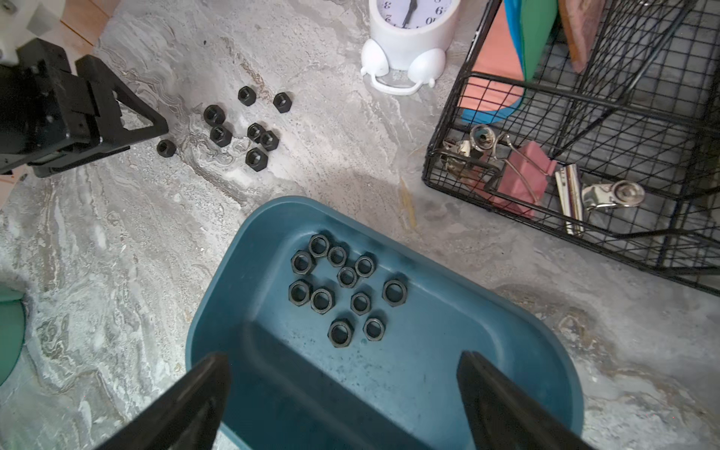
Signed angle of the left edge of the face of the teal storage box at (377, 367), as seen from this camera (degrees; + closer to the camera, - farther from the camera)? -5
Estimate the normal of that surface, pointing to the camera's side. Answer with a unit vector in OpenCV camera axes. (-0.13, -0.15, -0.98)
